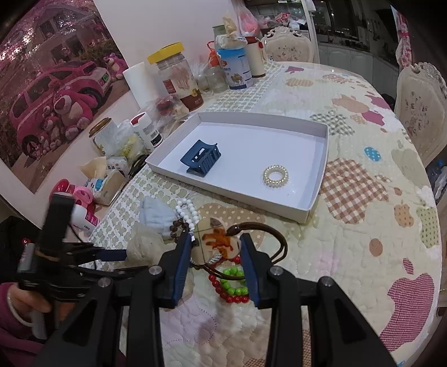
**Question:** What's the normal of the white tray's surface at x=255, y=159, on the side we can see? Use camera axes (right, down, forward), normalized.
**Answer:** x=-0.25, y=-0.64, z=-0.73

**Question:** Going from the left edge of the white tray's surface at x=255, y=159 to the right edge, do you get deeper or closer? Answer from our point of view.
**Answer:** closer

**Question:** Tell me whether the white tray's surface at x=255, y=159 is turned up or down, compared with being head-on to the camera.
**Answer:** up

